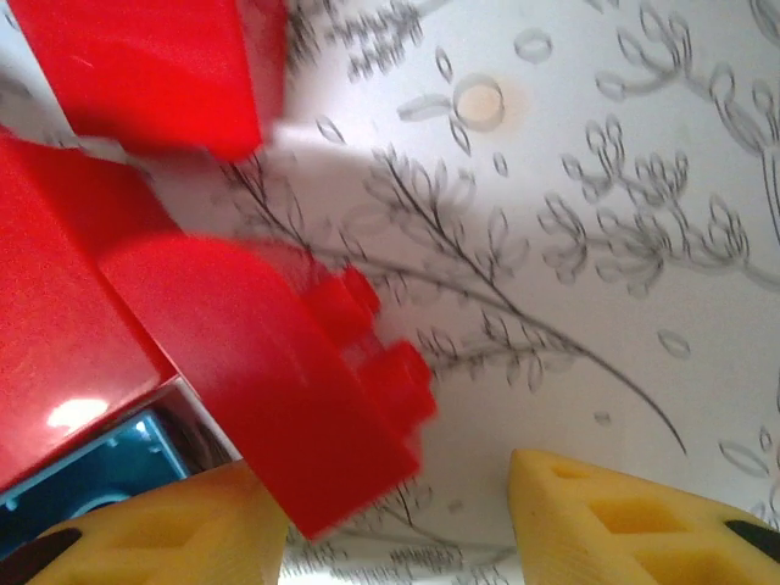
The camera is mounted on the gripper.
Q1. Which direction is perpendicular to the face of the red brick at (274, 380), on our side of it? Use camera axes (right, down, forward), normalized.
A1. x=0.05, y=0.11, z=-0.99

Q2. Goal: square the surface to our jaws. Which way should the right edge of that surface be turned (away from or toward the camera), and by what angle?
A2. turn it toward the camera by 3 deg

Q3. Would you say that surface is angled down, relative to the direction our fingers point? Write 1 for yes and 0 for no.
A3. 0

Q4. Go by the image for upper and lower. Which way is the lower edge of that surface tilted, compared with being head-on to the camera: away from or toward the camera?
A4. away from the camera

